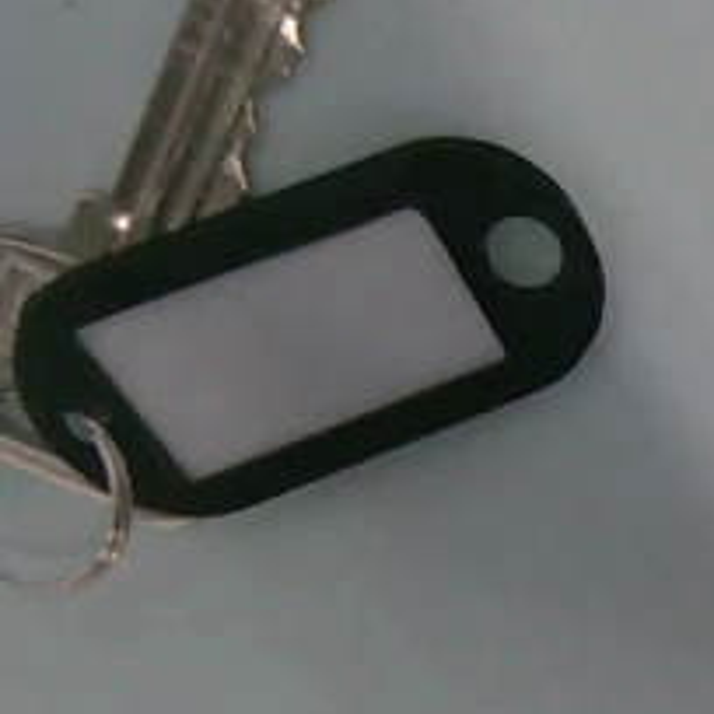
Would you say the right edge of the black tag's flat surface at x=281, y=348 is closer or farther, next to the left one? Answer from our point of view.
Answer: closer
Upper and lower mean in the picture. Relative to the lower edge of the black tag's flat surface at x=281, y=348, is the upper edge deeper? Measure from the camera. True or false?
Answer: false
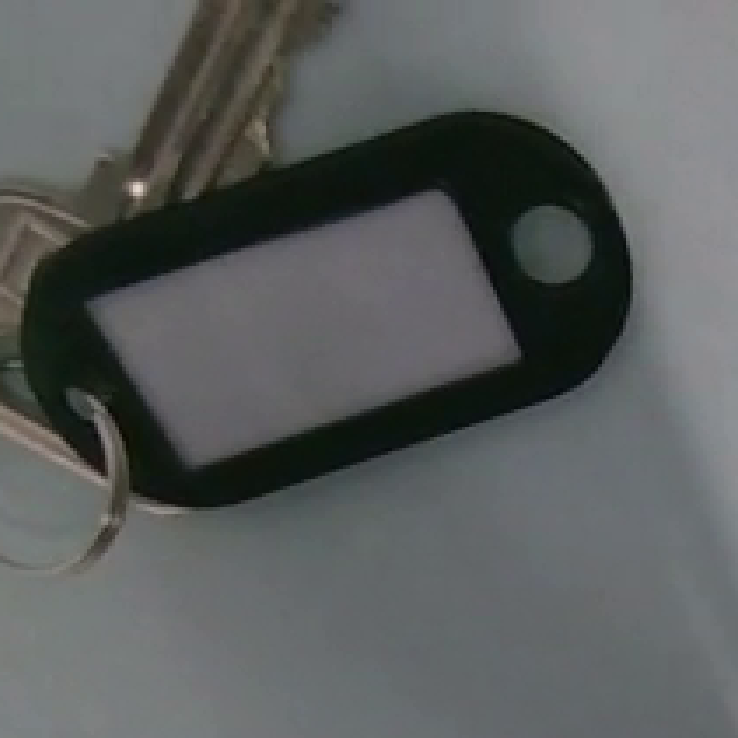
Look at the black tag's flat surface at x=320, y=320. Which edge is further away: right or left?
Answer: left
